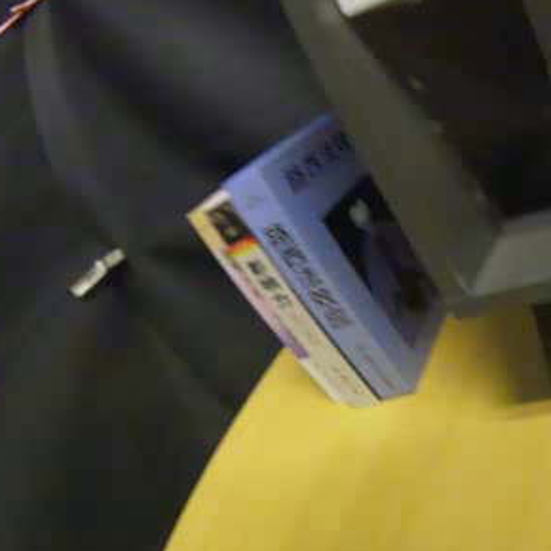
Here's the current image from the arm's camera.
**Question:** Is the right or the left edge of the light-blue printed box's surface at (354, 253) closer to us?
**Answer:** left

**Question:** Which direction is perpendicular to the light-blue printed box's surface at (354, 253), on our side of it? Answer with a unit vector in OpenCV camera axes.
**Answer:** [0.65, -0.26, -0.72]

